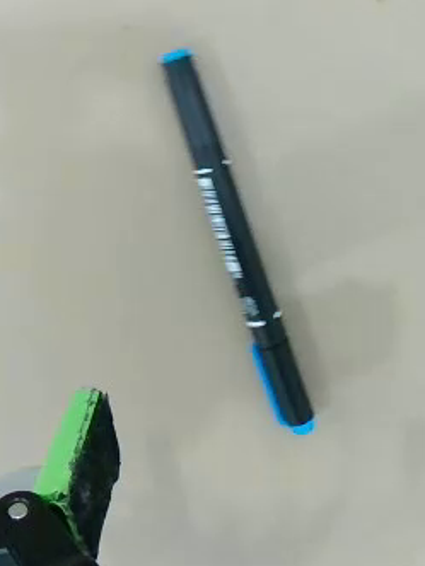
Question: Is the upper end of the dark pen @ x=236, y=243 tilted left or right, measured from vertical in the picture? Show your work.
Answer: Ends: upper x=172, y=52; lower x=302, y=434
Result: Left

